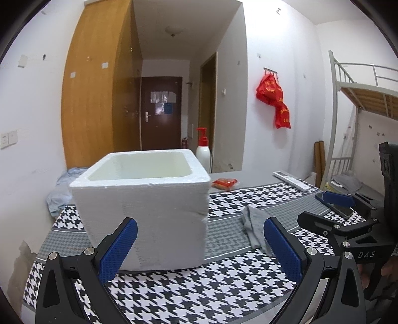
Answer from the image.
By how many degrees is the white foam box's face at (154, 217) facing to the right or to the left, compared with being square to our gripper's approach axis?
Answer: 13° right
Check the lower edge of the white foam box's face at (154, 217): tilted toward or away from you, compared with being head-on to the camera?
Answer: Away
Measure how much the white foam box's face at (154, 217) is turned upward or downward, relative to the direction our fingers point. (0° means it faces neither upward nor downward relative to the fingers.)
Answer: 5° down
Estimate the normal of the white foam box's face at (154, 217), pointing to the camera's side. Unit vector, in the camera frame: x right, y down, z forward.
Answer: x=0.22, y=0.28, z=-0.93
